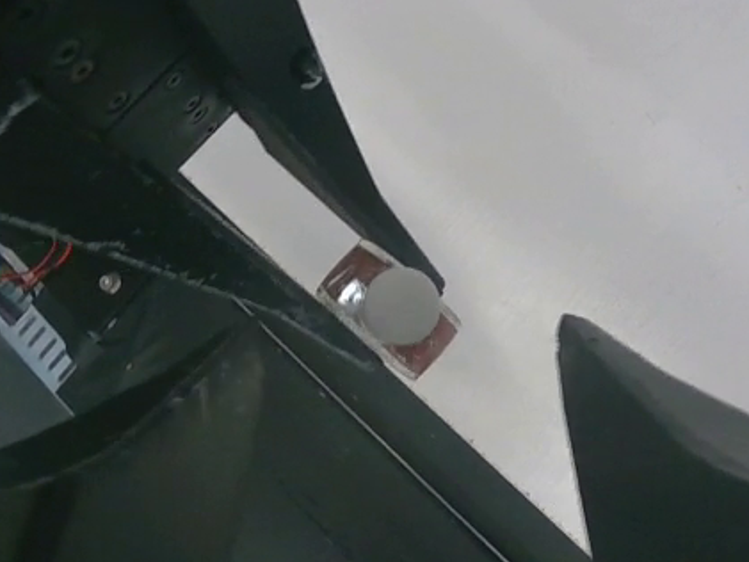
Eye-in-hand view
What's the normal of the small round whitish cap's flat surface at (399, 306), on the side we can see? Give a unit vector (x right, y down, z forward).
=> [-0.02, -0.05, -1.00]
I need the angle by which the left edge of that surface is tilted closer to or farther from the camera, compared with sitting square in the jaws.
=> 3° closer
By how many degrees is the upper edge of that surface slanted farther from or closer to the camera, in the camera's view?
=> 1° farther
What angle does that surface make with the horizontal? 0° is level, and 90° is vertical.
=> 12°
